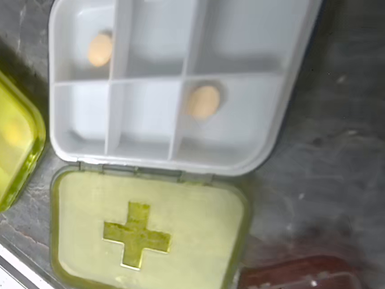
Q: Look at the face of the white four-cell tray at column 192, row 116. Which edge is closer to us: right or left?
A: right
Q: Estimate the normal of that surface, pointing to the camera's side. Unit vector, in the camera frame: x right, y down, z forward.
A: [-0.15, 0.09, -0.98]
